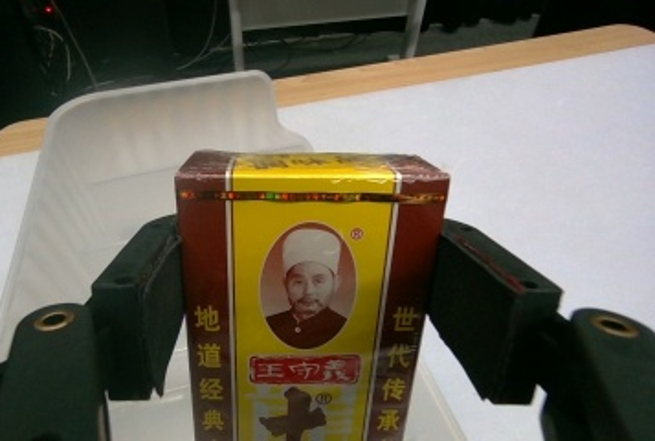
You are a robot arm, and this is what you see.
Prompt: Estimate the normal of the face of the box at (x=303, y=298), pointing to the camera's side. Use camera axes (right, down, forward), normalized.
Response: (0.14, 0.25, -0.96)

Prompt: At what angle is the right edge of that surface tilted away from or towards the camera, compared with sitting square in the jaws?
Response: 0 degrees

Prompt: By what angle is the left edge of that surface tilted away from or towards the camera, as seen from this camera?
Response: Towards by 5 degrees

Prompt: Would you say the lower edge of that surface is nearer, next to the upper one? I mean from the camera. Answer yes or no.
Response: No

